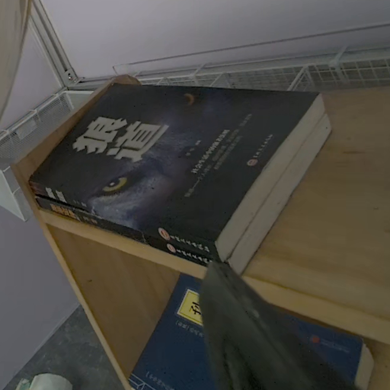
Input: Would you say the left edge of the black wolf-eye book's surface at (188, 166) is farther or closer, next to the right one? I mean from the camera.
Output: farther
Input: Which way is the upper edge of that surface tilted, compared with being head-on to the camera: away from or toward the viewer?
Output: away from the viewer
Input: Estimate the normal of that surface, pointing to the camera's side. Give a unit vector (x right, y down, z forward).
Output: (-0.33, -0.74, -0.58)
